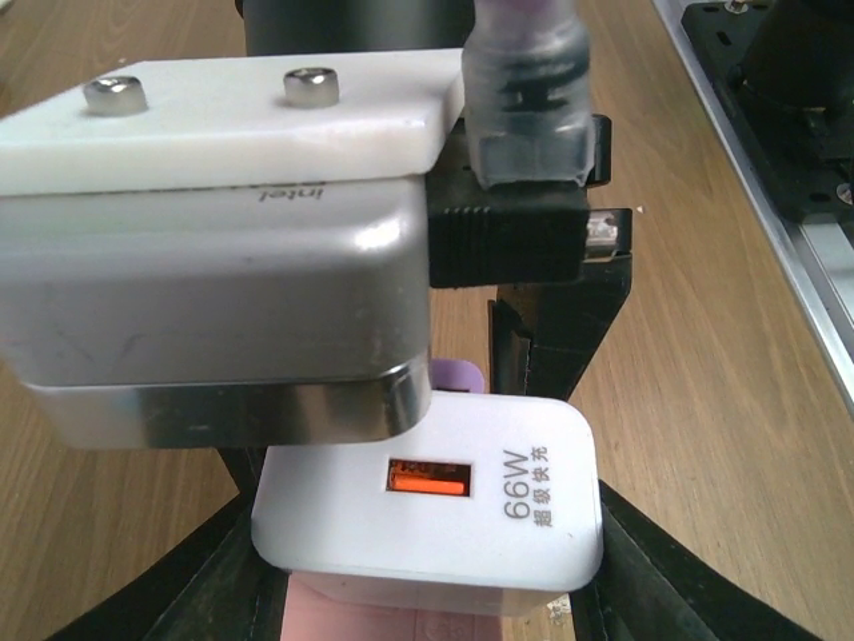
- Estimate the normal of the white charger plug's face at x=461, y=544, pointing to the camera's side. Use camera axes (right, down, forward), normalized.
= (-0.04, -0.49, -0.87)
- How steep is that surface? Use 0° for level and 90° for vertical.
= 2°
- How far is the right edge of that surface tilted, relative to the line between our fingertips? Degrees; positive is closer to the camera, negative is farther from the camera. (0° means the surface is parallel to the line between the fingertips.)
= 2
